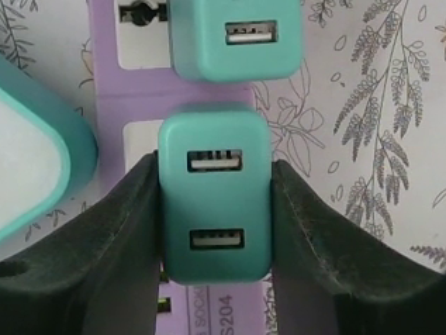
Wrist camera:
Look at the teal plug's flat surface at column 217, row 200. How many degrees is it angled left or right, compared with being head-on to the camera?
6° right
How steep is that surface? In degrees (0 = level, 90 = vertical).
6°
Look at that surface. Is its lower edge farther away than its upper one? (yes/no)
yes
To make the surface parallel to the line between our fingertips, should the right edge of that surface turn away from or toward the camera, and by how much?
turn it 6° toward the camera
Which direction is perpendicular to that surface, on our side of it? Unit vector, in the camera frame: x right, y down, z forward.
(0.10, 0.17, -0.98)
